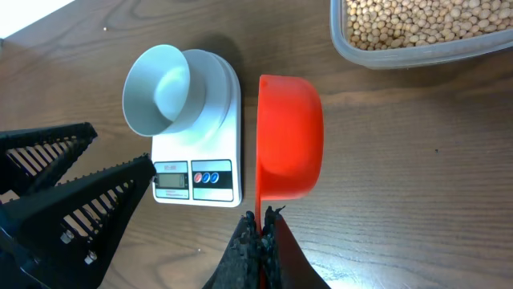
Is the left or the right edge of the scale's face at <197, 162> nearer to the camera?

the right edge

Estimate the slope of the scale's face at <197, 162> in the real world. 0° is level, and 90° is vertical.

8 degrees

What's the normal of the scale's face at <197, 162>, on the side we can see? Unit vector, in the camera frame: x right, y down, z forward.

x=-0.44, y=0.02, z=-0.90

